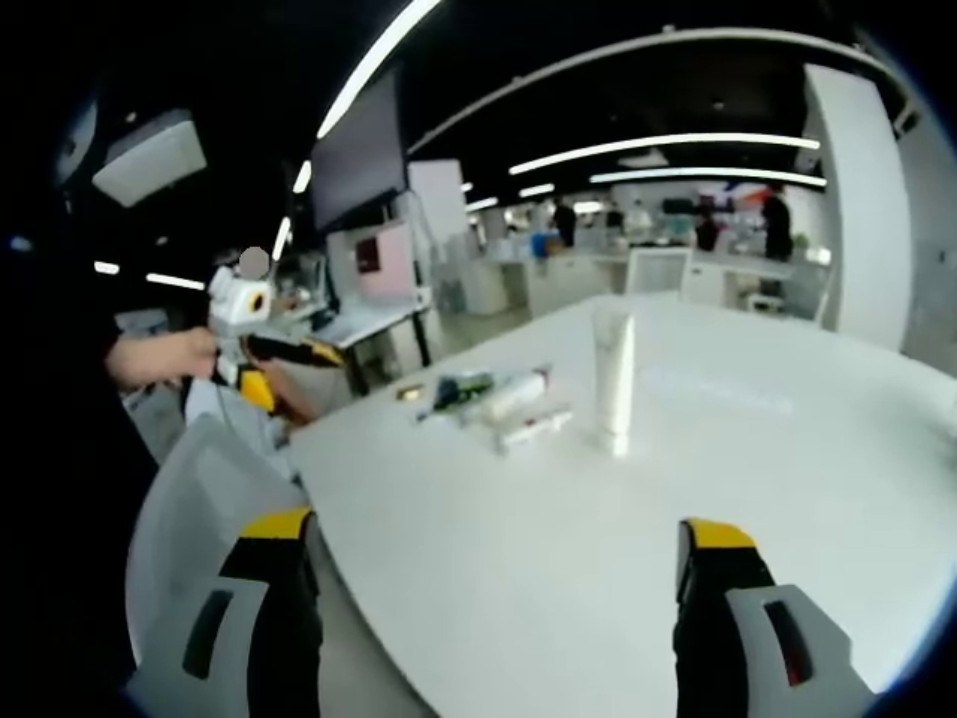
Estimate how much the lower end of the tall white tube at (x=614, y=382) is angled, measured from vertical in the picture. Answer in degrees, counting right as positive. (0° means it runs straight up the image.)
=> -1
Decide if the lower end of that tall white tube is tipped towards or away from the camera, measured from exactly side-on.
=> Away
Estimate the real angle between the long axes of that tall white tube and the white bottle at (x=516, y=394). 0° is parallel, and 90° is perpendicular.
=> 89 degrees
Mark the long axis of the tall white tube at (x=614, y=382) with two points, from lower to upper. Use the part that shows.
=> (x=611, y=455) and (x=613, y=309)
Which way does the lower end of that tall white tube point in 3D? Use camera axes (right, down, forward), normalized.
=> [0.16, 0.93, 0.33]
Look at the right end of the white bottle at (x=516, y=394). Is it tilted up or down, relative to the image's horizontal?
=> Up
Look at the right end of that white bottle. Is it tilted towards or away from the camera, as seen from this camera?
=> Away
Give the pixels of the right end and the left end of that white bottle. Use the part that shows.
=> (x=551, y=373) and (x=480, y=414)
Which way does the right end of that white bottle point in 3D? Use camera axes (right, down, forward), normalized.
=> [0.77, -0.34, 0.54]
